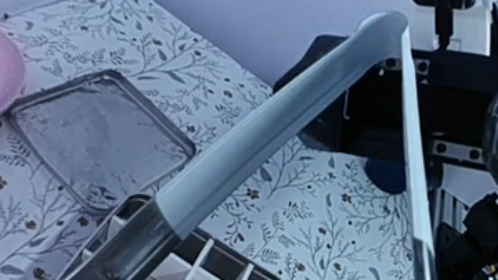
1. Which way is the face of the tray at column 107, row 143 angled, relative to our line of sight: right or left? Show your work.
Normal (right, down, forward): x=0.42, y=-0.71, z=-0.56
Result: Right.
